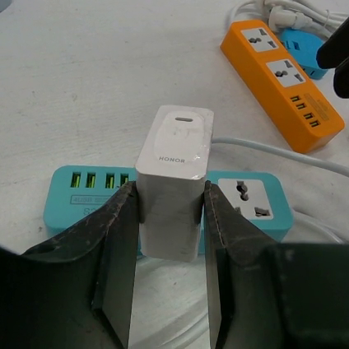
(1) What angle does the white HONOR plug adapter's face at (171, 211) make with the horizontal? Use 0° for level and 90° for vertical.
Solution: 75 degrees
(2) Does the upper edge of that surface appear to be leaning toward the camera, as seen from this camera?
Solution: Yes
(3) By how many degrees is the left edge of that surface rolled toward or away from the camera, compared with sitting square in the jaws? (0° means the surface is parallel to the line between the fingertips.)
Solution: Away by 6 degrees
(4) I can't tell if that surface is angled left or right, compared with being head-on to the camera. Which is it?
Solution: Left
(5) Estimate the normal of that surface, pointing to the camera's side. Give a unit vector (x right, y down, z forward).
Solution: (-0.14, 0.69, -0.71)
